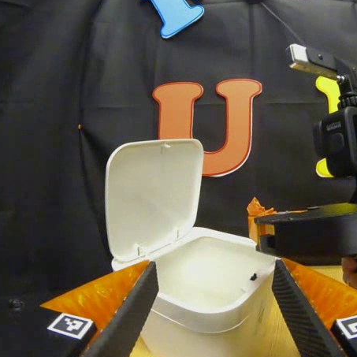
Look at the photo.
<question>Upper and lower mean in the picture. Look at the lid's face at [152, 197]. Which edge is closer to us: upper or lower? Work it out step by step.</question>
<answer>Normal (right, down, forward): (0.75, 0.27, -0.61)
Result: Upper</answer>
